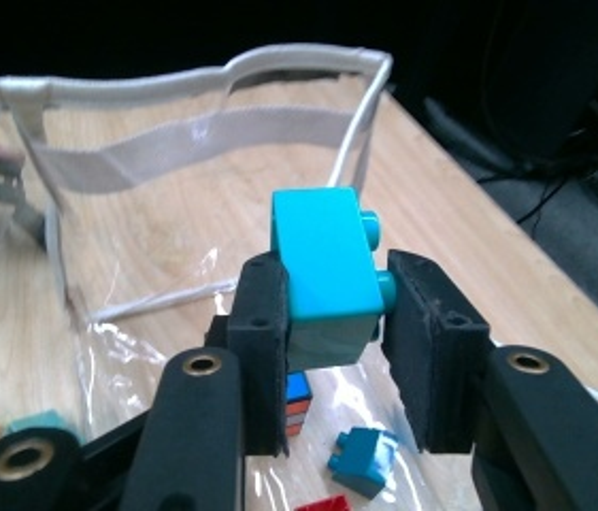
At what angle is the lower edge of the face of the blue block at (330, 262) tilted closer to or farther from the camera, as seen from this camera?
29 degrees closer to the camera
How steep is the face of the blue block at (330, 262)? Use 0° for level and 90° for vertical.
12 degrees
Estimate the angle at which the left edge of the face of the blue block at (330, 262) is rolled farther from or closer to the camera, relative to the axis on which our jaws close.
2 degrees closer to the camera
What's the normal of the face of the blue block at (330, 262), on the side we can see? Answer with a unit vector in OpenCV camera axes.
(0.05, -0.50, -0.87)
